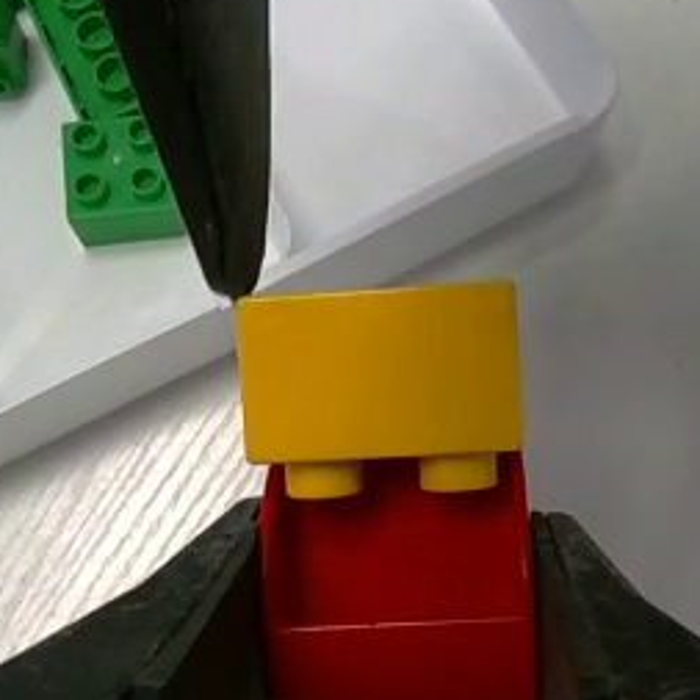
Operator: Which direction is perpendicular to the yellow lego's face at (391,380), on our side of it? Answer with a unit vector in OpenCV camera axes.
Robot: (-0.11, -0.03, -0.99)
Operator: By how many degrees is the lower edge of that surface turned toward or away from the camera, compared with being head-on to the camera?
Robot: 0°
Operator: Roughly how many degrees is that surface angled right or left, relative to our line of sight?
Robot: 4° left
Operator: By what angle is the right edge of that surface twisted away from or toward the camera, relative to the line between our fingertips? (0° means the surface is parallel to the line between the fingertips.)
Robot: 1° toward
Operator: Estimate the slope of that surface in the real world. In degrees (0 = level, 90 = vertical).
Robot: 18°
